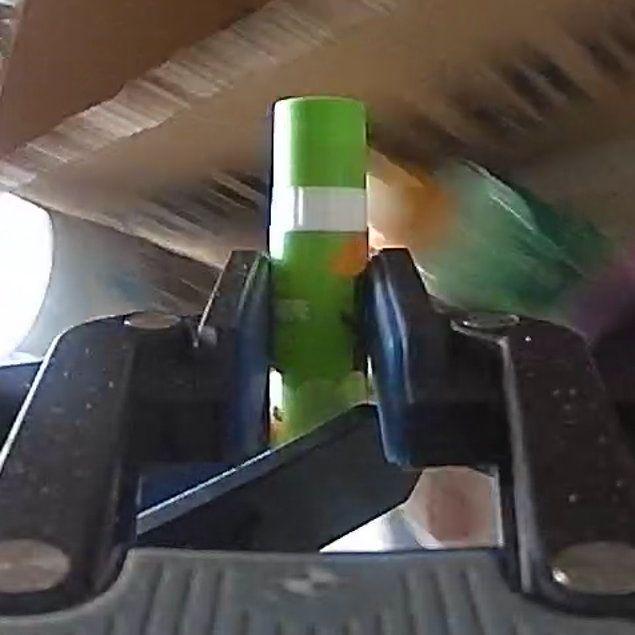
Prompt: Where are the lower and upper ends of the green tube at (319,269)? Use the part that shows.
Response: (312,440) and (326,97)

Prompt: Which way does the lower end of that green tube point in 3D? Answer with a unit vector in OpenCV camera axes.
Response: (-0.04, 1.00, 0.00)

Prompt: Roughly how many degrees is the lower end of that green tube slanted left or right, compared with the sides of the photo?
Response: Left by 2 degrees.

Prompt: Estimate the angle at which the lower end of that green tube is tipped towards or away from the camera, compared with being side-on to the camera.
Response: Towards the camera by 3 degrees.

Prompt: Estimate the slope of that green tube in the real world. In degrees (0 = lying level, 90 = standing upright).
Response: 11 degrees.

